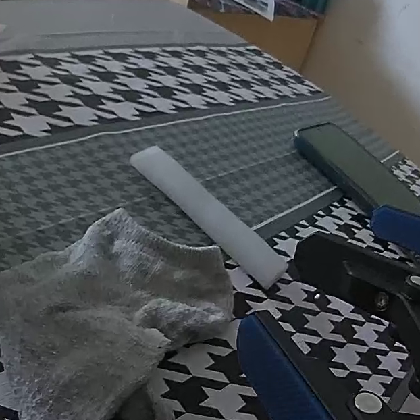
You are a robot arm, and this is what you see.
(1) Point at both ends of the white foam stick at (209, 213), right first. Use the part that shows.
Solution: (278, 280) and (138, 148)
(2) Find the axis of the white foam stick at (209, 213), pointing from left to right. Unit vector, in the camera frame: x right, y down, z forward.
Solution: [0.71, 0.64, -0.29]
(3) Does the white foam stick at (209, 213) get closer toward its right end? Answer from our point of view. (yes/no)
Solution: yes
